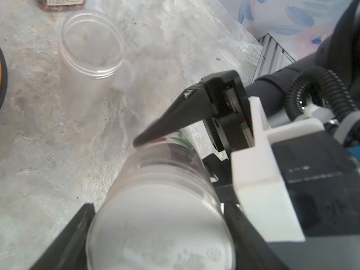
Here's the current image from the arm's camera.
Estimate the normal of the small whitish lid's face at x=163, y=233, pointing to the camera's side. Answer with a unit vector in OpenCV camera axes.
[0.06, 0.18, -0.98]
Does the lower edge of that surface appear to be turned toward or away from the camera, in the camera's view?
Away
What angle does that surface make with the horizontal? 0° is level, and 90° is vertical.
34 deg
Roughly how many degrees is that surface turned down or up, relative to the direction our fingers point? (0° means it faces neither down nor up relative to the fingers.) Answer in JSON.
{"direction": "up", "degrees": 25}
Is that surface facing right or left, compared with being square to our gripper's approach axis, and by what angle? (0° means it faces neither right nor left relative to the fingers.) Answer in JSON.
{"direction": "left", "degrees": 3}
